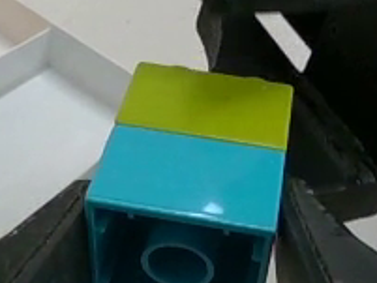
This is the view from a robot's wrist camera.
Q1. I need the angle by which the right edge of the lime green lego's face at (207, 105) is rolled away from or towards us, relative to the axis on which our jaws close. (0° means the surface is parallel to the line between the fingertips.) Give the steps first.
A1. Normal (right, down, forward): [0.07, -0.76, -0.65]
Line between the fingertips: [1.00, -0.01, -0.06]
Result: 7° away

